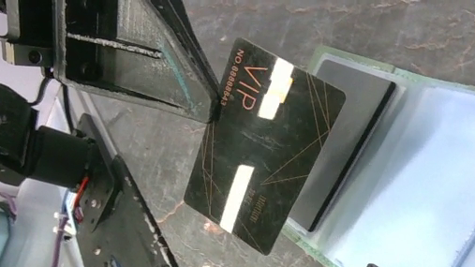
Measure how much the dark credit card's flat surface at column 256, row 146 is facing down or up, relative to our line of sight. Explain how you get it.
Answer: Normal (right, down, forward): x=-0.49, y=0.04, z=-0.87
Result: down by 4 degrees
